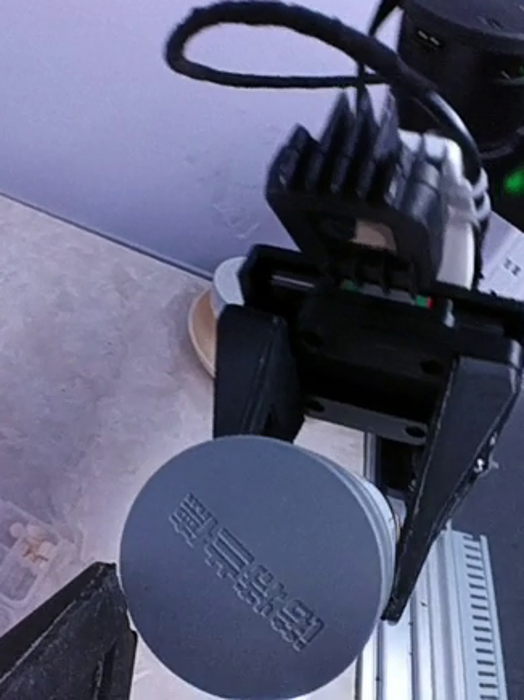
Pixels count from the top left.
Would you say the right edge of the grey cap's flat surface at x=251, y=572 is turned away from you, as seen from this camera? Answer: No.
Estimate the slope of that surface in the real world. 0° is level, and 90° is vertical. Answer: 45 deg.
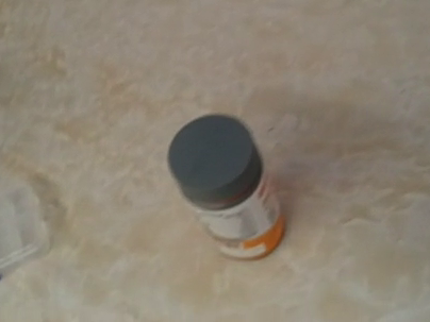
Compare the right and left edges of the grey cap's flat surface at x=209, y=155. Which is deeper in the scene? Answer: Left.
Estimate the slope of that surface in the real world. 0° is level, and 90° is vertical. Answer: 3 deg.
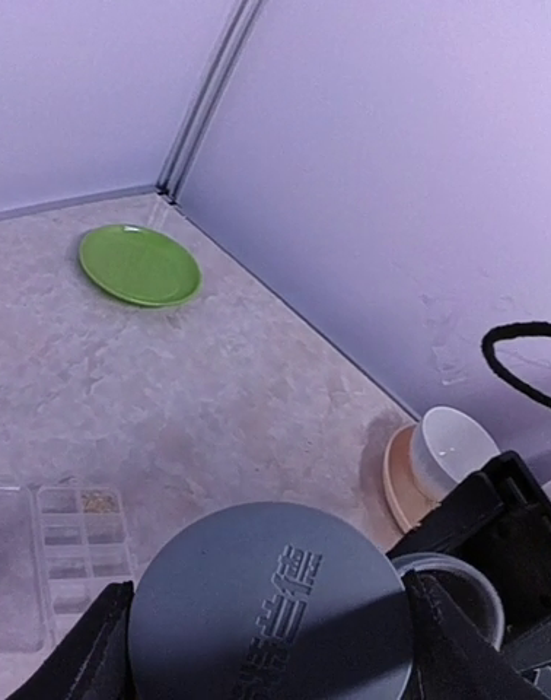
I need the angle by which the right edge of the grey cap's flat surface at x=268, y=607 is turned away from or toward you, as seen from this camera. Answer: Away by 5 deg.
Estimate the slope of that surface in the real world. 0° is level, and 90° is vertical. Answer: 24 deg.
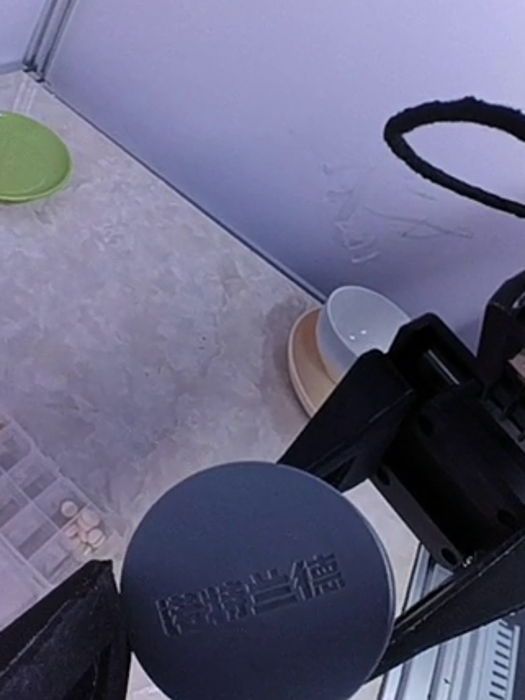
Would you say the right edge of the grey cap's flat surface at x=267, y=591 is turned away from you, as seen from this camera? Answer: No.
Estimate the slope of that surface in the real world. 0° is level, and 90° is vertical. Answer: 39 deg.
